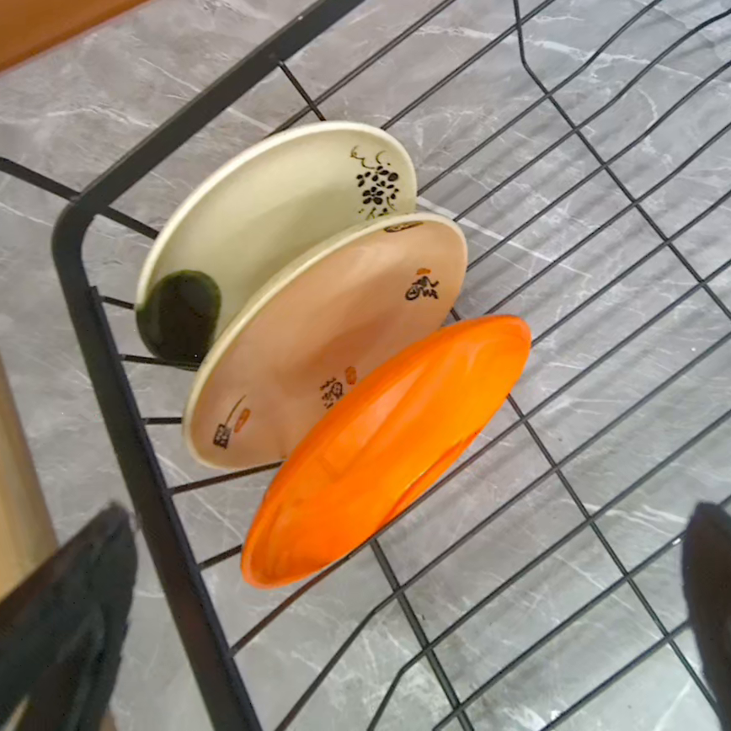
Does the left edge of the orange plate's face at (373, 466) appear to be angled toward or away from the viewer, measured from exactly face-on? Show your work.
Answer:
Normal (right, down, forward): [0.53, 0.64, -0.56]
Result: toward
